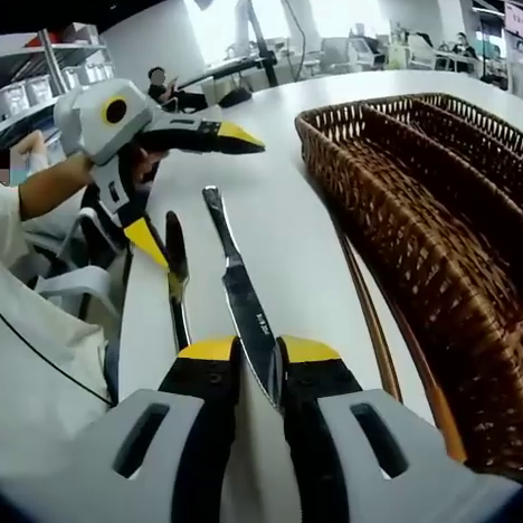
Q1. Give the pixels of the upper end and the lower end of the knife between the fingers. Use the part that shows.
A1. 210,186 and 281,407

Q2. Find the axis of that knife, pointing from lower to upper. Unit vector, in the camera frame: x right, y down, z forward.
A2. [-0.29, -0.69, 0.67]

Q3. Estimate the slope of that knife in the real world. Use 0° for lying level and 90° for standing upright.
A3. 1 deg.

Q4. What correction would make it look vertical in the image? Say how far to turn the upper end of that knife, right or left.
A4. Turn it right by 18 deg.

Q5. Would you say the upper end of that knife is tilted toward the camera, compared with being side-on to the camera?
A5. No.

